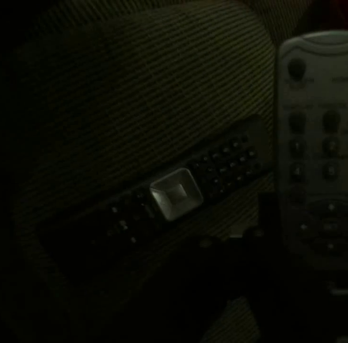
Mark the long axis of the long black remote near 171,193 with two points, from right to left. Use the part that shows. 270,135 and 53,261
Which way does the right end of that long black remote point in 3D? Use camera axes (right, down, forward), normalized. (0.86, -0.49, 0.12)
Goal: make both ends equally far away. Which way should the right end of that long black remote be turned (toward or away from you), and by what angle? turn it 5 deg toward me
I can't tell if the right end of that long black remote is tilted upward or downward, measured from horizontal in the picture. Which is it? upward
